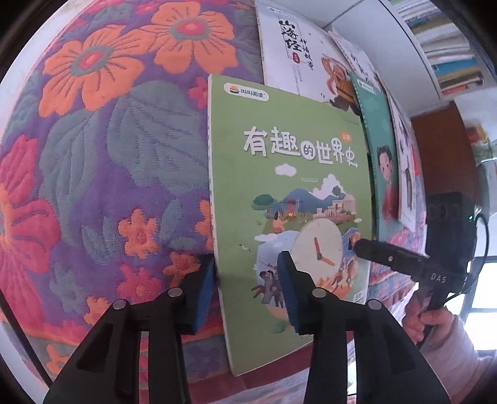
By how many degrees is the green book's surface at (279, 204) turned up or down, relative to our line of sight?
3 deg up
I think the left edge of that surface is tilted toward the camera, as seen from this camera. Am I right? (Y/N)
Y
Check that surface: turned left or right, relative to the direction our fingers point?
Right
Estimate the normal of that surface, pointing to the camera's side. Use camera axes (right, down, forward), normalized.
[0.40, -0.05, -0.91]
